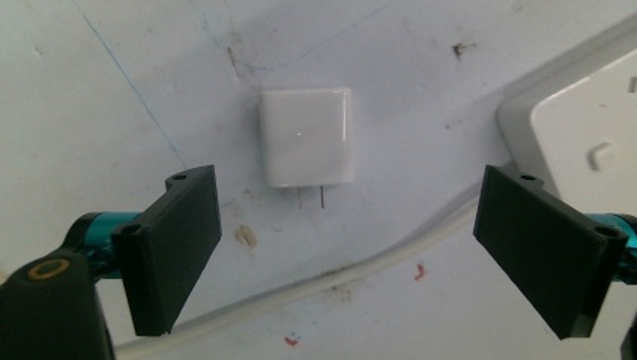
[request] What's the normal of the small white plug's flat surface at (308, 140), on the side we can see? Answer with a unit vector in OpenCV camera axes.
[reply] x=0.06, y=0.23, z=-0.97
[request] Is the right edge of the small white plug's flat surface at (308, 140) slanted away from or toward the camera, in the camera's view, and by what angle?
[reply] 2 degrees away.
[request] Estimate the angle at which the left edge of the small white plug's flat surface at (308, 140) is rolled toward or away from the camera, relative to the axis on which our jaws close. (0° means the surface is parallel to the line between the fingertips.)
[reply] 4 degrees toward.
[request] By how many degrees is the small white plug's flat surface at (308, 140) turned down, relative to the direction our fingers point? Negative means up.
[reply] -5
